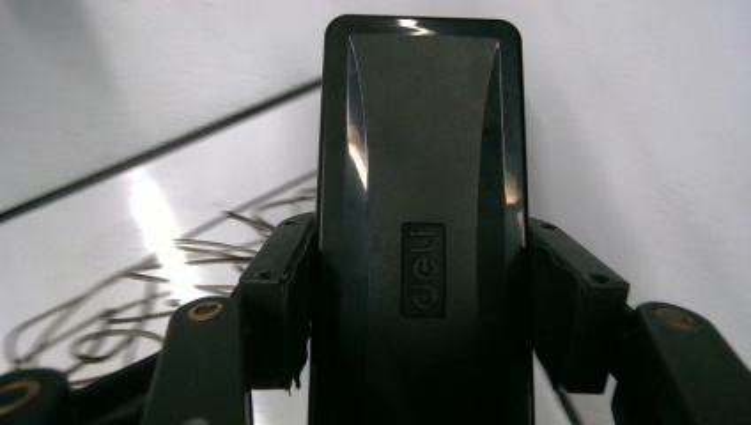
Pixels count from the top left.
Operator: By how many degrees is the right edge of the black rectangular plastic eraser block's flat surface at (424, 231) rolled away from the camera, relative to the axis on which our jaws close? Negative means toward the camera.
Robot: 0
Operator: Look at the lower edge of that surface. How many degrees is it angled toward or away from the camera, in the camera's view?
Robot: Toward by 5°
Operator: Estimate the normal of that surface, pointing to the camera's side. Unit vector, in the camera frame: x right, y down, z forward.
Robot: x=0.01, y=-0.13, z=-0.99
